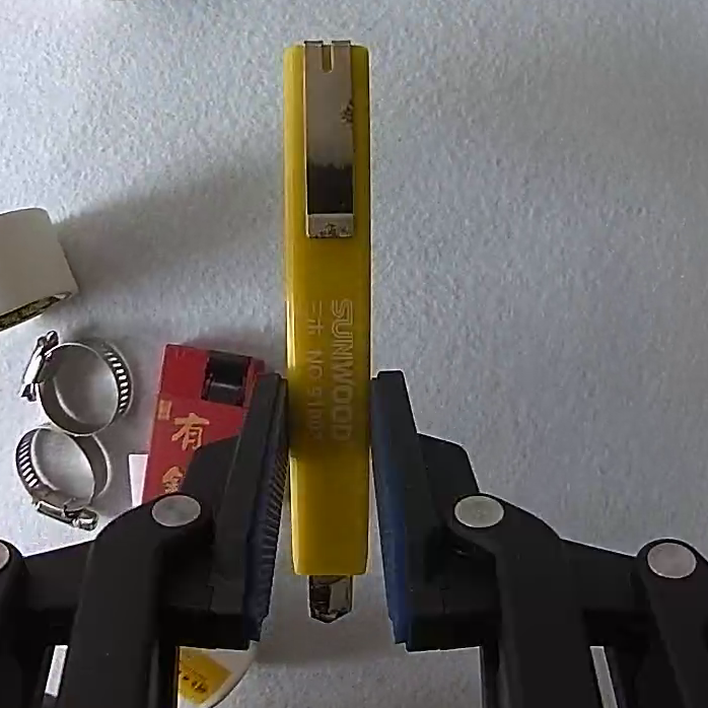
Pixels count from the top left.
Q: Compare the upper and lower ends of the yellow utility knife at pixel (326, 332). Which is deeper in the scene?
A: lower
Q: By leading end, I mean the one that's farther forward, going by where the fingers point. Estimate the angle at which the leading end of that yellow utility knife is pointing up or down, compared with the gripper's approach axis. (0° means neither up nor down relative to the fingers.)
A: up by 75°
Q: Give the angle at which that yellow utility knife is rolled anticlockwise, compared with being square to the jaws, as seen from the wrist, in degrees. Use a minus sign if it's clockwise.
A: 1
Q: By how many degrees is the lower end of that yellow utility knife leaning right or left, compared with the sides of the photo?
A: right by 1°
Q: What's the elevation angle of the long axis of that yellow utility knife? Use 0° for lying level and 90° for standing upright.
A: 0°
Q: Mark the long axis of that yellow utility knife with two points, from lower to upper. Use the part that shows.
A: (332, 621) and (322, 41)
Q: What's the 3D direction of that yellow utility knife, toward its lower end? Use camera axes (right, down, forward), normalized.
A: (0.01, 0.98, 0.20)
